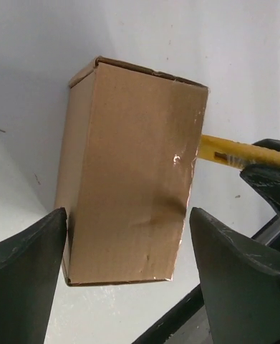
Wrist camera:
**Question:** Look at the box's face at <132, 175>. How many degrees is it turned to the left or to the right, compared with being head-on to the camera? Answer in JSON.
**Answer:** {"direction": "right", "degrees": 23}

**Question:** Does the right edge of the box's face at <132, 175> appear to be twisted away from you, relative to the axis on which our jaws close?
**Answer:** yes

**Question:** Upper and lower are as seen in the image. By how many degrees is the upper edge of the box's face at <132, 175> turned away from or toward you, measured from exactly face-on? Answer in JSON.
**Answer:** {"direction": "toward", "degrees": 15}

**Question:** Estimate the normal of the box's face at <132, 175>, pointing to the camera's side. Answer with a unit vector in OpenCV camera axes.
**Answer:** x=0.40, y=0.22, z=-0.89

